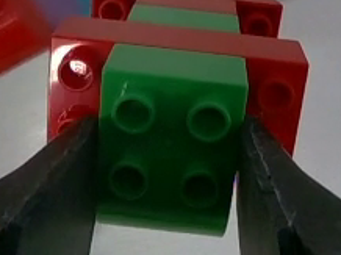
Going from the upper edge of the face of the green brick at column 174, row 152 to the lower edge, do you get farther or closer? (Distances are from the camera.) Farther.
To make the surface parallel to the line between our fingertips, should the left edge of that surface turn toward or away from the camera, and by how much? Turn it 2° toward the camera.
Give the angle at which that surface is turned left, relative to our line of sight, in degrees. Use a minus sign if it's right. 5
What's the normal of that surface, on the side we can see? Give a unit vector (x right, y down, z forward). x=-0.08, y=0.37, z=-0.93
